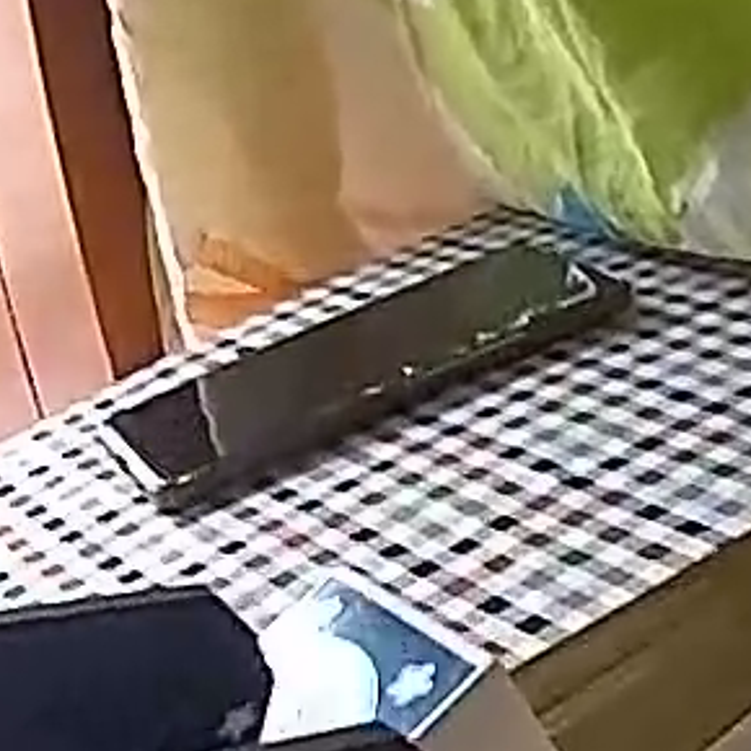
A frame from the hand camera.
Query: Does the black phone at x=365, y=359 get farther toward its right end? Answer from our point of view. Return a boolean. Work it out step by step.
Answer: Ends: right x=615, y=256; left x=121, y=473
Axis, left to right (right, down, forward): [0.87, -0.36, 0.33]
Result: True
